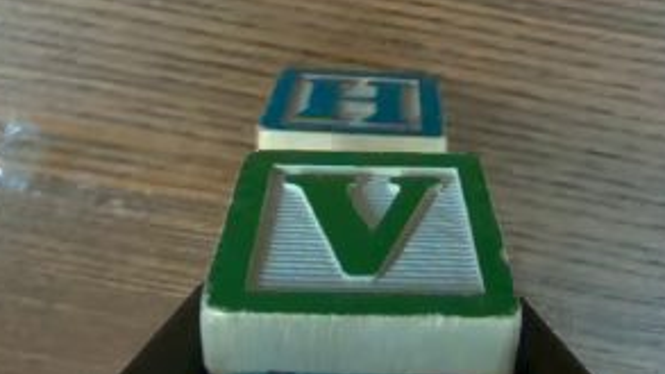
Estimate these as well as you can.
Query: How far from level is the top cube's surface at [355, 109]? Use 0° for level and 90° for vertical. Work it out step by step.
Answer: Normal (right, down, forward): (-0.04, -0.88, -0.47)
Up: (-0.05, 0.47, -0.88)
Result: 90 deg
